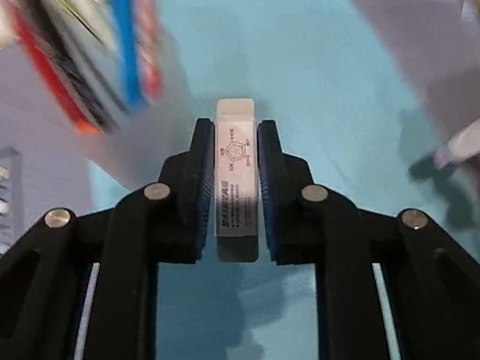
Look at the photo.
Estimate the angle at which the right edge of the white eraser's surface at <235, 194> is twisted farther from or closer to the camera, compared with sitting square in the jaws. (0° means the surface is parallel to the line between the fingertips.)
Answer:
0 degrees
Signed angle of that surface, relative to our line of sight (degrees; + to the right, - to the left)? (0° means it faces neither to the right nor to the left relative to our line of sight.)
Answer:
0
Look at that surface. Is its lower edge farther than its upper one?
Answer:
No
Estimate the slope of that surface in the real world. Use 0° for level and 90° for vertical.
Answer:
8 degrees
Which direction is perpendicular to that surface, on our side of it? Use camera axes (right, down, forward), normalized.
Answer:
(0.01, -0.41, -0.91)
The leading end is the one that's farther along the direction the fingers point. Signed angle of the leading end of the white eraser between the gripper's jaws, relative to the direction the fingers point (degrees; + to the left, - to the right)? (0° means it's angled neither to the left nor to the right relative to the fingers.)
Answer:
2
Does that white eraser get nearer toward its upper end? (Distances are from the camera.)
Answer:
No
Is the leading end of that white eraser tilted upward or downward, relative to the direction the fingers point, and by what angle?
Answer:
29 degrees up
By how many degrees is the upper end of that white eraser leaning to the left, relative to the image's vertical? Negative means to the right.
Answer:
2
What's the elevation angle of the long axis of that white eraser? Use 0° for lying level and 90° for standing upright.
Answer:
7 degrees
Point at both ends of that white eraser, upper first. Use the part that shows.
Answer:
<233, 99> and <239, 236>
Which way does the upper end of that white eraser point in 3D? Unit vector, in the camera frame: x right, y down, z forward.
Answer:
(-0.04, -0.92, 0.38)
